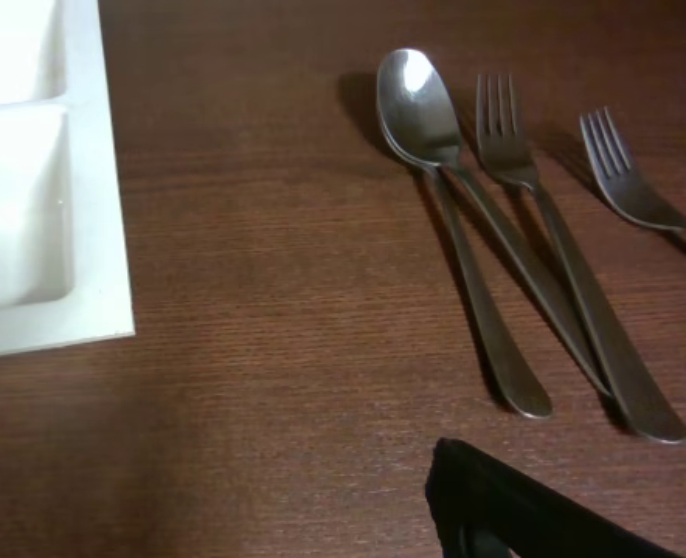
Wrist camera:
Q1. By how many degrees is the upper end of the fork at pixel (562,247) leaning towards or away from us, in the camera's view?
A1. away by 28 deg

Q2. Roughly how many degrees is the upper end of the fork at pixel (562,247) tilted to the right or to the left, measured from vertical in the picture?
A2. left by 28 deg

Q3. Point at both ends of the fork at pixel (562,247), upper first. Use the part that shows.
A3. (474,80) and (668,443)

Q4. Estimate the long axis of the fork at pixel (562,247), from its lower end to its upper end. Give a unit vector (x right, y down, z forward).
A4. (-0.19, -0.85, 0.48)

